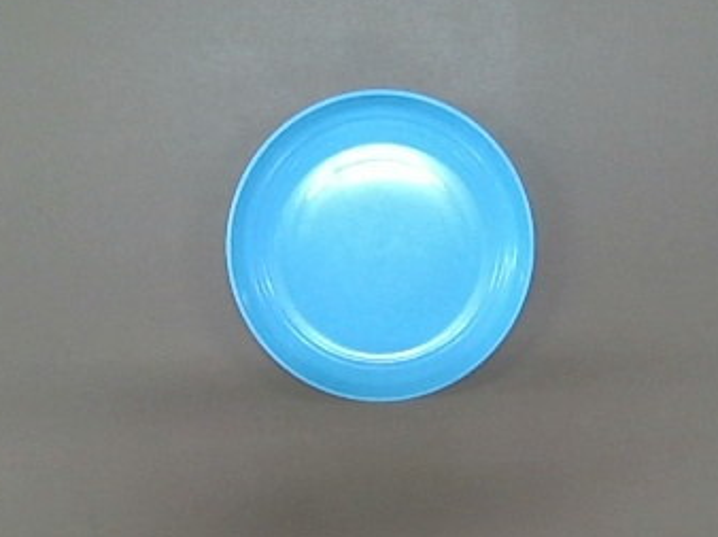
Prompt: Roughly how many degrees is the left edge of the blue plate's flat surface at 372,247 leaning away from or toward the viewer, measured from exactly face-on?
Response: Toward by 1 deg.

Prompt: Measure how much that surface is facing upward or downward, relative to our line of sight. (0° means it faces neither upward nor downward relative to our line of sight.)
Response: Down by 3 deg.

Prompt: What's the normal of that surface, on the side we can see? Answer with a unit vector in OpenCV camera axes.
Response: (0.00, 0.08, -1.00)

